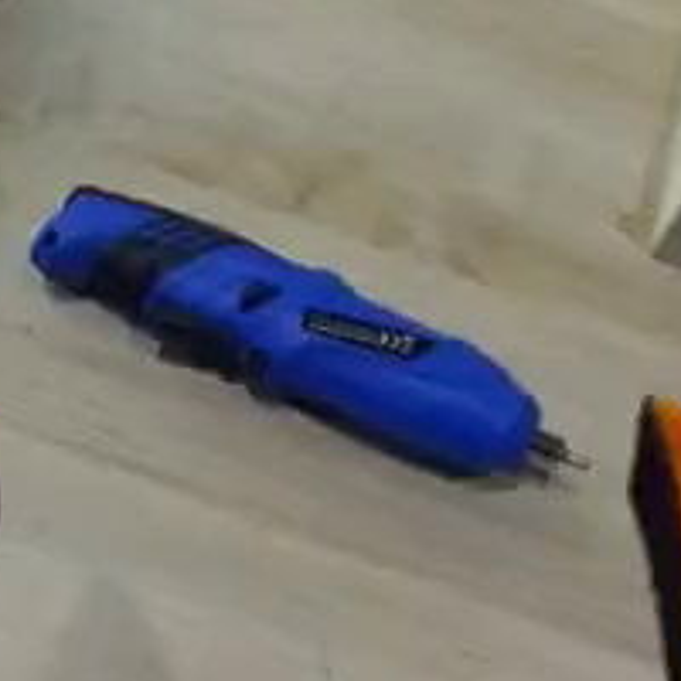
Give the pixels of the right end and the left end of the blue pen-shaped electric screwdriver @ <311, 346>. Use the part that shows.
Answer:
<580, 472> and <44, 221>
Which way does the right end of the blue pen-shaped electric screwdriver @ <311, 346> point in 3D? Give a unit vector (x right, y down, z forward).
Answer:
(0.90, 0.42, -0.12)
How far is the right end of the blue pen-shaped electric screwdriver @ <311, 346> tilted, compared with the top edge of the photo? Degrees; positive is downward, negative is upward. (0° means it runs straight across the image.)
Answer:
25
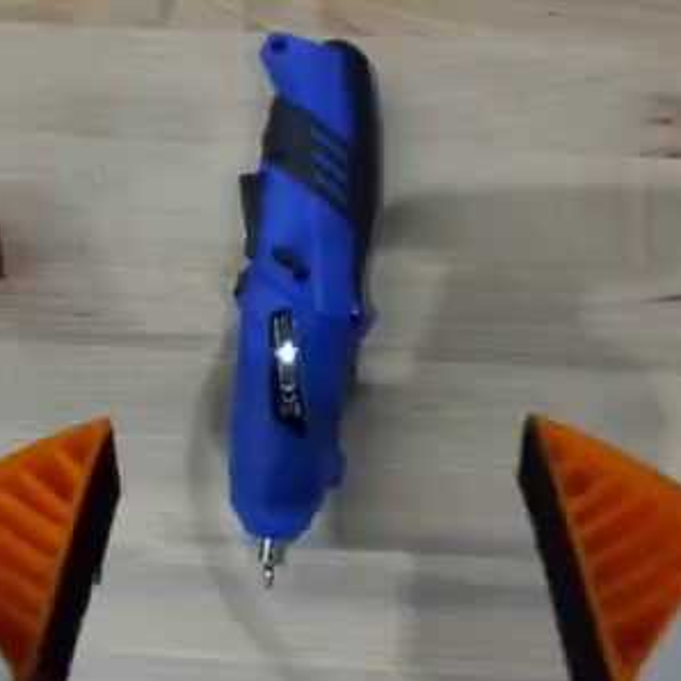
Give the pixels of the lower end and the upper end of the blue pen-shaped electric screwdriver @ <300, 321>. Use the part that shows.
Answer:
<266, 585> and <337, 41>
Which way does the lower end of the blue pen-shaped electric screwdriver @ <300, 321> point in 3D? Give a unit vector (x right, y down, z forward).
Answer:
(-0.13, 0.99, 0.01)
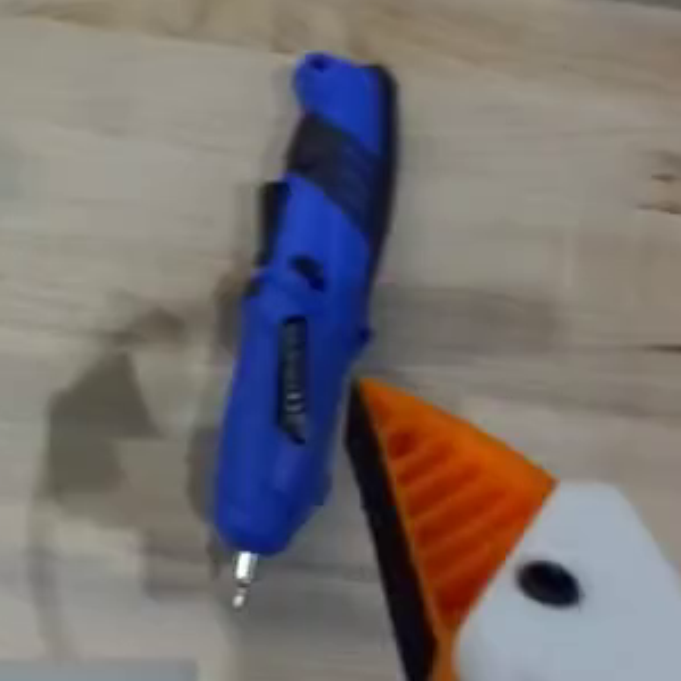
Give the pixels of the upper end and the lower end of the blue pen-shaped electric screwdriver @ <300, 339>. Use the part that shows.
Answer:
<364, 60> and <238, 607>
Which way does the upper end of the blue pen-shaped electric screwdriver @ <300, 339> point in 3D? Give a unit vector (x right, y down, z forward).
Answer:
(0.22, -0.97, 0.10)
